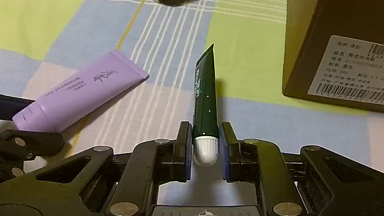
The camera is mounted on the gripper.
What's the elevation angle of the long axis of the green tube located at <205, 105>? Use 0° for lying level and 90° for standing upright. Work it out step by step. Ends: lower <206, 165>; upper <205, 44>
Axis, upper to lower (right, down, forward): (-0.03, 0.74, -0.67)
Up: (-0.01, -0.49, -0.87)
Result: 13°
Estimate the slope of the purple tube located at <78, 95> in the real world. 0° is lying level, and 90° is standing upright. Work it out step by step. Ends: left <20, 134>; right <138, 57>
Axis, right to left (right, down, forward): (-0.57, 0.55, -0.61)
Up: (-0.01, -0.49, -0.87)
Result: 16°
